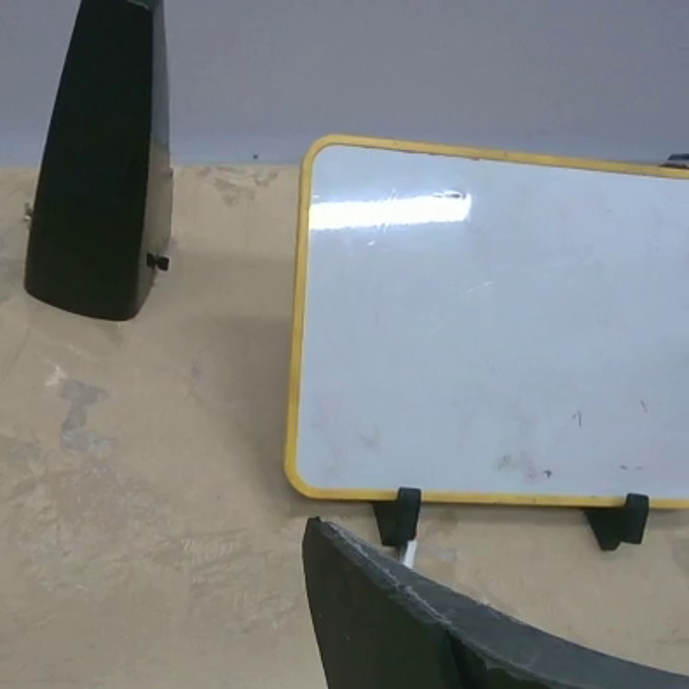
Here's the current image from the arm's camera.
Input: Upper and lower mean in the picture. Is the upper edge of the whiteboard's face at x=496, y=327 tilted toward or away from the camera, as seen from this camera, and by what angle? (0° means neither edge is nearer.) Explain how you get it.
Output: Normal (right, down, forward): x=0.39, y=-0.05, z=-0.92
Result: Away from the camera by 5 degrees
